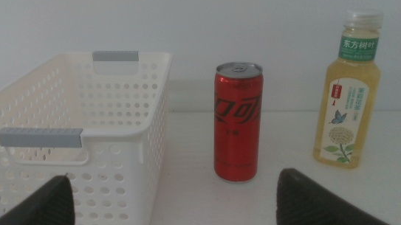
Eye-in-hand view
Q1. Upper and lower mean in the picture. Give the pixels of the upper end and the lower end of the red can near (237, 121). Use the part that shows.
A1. (238, 62) and (236, 182)

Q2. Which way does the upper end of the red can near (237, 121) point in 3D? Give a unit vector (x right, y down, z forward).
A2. (-0.04, -0.87, -0.50)

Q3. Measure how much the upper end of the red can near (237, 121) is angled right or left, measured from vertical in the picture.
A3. Right by 1 deg

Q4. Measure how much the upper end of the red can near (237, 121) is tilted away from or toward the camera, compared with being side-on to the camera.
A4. Toward the camera by 32 deg

